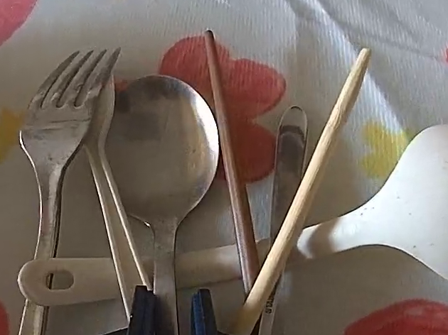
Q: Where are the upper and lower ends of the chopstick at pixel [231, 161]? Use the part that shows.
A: [204, 30] and [254, 293]
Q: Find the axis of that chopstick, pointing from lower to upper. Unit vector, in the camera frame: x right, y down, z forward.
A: (-0.16, -0.90, 0.41)
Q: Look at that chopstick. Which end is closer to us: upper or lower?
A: The lower end
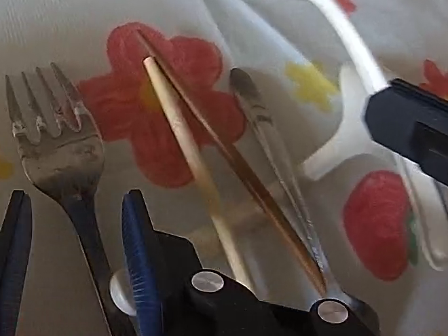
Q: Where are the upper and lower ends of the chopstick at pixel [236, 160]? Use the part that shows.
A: [134, 32] and [328, 293]
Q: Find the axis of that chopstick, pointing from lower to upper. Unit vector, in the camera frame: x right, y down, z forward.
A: (-0.60, -0.80, -0.02)
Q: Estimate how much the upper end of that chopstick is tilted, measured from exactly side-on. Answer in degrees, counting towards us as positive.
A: 2
